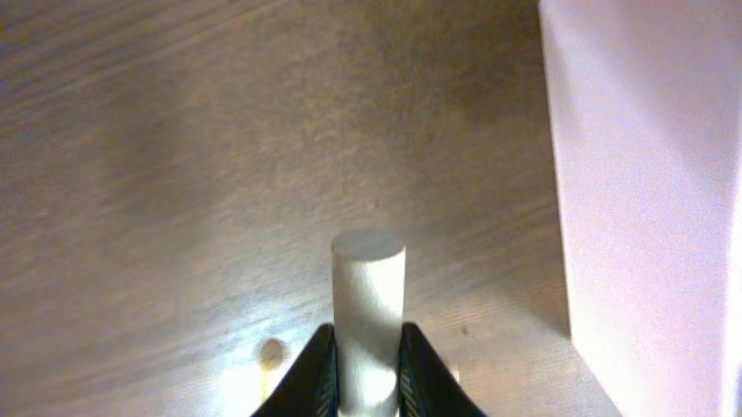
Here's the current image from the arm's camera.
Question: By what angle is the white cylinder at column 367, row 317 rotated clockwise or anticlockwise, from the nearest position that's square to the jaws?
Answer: 1 deg anticlockwise

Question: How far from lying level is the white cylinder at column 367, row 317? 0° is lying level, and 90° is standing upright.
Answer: 1 deg

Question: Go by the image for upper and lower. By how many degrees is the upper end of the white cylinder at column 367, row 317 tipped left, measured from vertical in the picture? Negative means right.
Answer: 0

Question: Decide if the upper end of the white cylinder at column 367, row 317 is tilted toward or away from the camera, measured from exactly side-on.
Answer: toward

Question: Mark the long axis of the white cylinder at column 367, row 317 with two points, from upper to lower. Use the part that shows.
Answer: column 367, row 229 and column 368, row 416

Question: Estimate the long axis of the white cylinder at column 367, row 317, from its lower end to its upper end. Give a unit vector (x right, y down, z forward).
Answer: [0.00, -0.94, -0.34]

